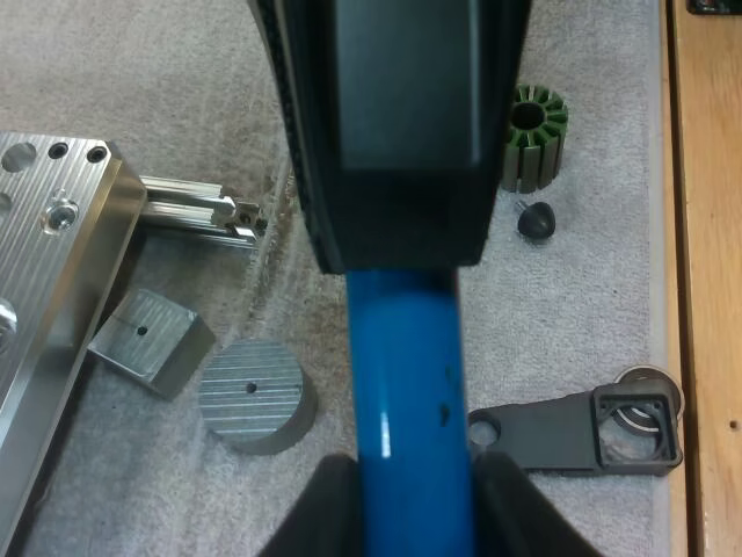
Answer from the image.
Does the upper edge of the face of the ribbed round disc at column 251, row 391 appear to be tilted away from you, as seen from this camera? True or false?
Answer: True
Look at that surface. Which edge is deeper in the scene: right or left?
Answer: Left
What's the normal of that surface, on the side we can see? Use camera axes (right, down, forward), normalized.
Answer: x=-0.14, y=-0.46, z=-0.88
